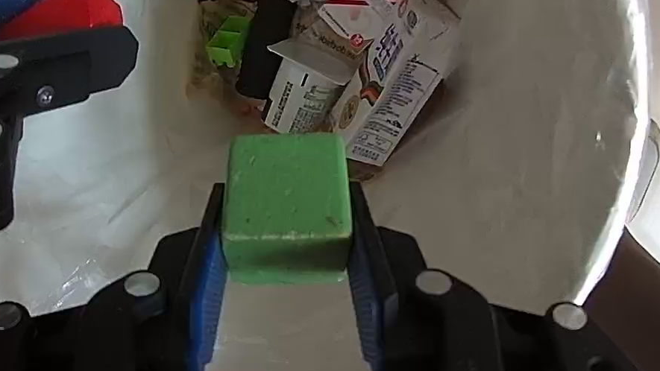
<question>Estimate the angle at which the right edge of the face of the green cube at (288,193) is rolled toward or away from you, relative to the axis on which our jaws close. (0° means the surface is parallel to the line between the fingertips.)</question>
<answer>2 degrees away</answer>
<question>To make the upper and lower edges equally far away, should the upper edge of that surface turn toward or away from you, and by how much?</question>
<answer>turn it 19 degrees toward me</answer>
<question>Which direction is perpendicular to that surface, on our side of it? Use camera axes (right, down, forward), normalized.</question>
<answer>x=0.13, y=-0.35, z=-0.93</answer>
